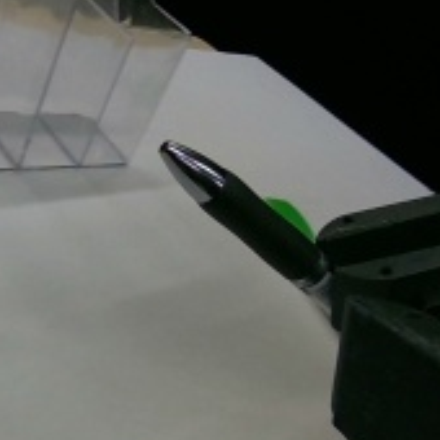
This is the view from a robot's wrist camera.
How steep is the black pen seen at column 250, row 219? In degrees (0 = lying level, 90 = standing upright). 20°
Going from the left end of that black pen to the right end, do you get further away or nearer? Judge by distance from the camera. further away
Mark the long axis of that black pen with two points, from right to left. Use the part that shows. column 341, row 298 and column 164, row 143
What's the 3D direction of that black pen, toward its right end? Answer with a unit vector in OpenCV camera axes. x=0.66, y=0.57, z=0.50
